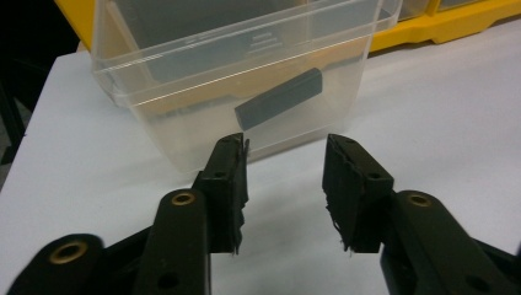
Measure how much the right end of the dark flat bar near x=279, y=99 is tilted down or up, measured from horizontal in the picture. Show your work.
Ends: right x=323, y=77; left x=237, y=120
Result: 27° up.

